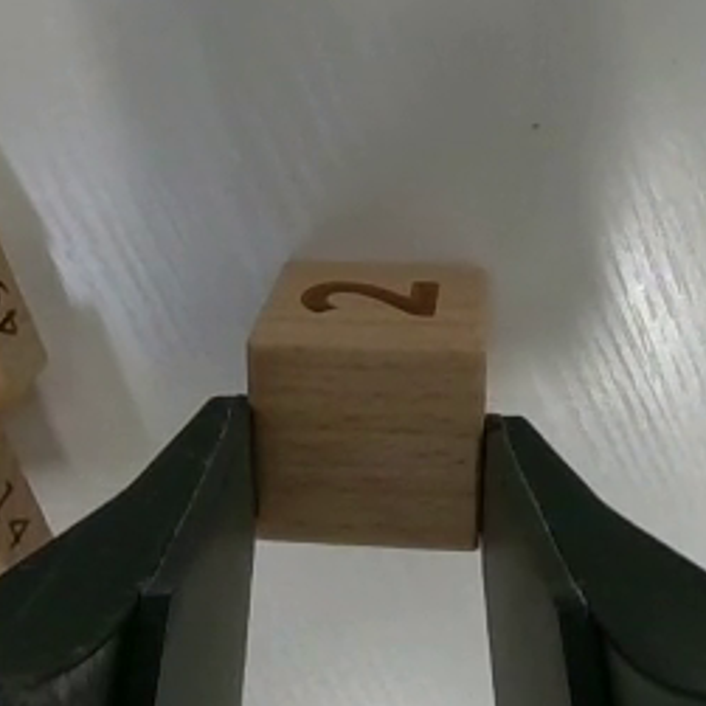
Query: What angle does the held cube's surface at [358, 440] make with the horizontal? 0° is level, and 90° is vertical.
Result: 3 degrees
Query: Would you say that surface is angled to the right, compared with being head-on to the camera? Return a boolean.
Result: false
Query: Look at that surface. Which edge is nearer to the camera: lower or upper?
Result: the upper edge
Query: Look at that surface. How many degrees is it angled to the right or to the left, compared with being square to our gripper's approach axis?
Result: to the left by 8 degrees
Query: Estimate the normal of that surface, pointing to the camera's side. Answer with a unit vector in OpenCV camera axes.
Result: x=-0.14, y=0.41, z=-0.90
